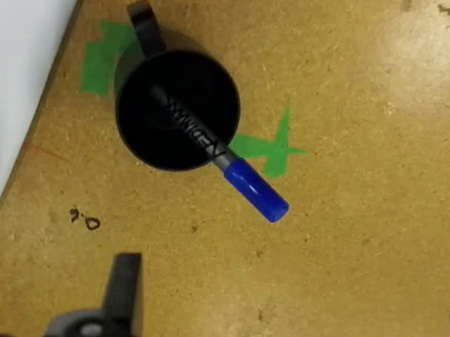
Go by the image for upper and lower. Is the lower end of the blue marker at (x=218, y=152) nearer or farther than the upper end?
Nearer.
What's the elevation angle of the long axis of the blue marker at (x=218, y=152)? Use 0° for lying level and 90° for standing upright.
45 deg.
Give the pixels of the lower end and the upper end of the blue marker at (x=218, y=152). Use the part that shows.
(x=281, y=217) and (x=153, y=86)
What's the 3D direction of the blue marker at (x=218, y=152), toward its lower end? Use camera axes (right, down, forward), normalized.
[0.64, 0.66, -0.38]
